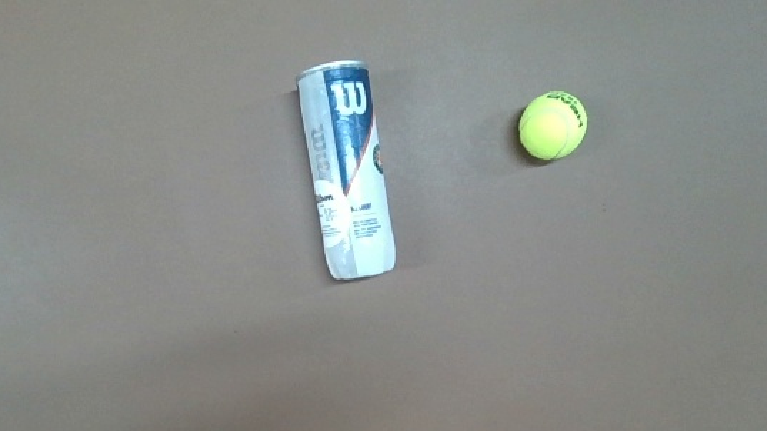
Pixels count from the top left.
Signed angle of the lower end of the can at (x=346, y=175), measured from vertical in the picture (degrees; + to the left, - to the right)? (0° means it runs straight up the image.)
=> -9
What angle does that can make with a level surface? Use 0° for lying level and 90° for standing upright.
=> 0°
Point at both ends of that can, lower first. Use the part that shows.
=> (x=362, y=277) and (x=328, y=63)
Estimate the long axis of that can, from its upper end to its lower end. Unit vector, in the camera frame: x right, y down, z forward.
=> (0.15, 0.99, 0.01)
